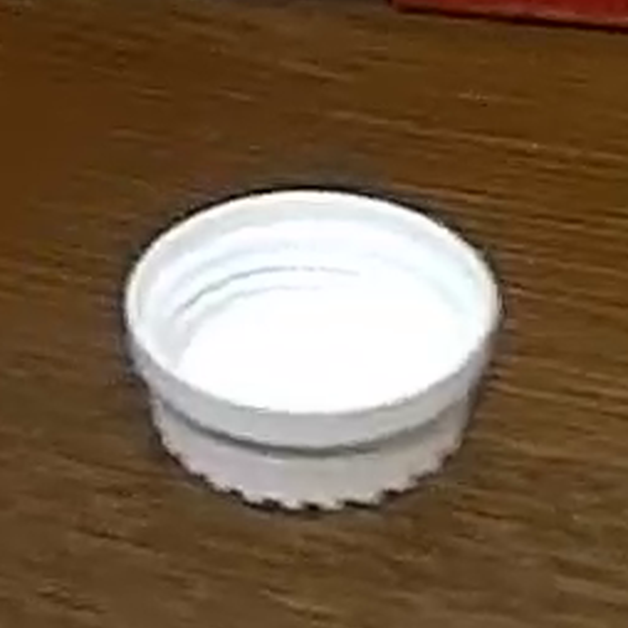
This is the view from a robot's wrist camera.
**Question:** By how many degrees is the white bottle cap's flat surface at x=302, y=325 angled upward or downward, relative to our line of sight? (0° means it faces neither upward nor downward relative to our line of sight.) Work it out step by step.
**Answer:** Normal (right, down, forward): (-0.03, -0.76, -0.65)
Result: 49° up

